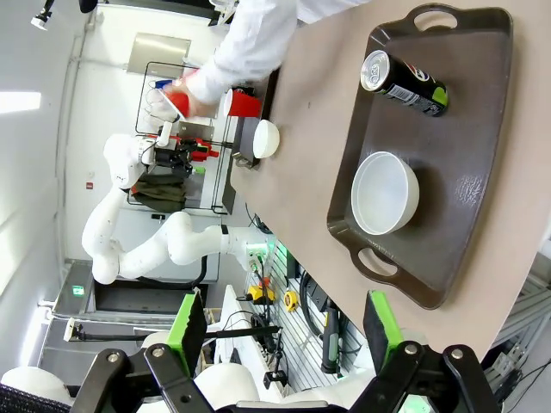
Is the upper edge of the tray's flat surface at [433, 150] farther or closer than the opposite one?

farther

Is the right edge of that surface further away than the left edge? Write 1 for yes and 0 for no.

0

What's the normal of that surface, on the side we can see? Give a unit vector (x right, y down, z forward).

(-0.91, -0.08, -0.41)

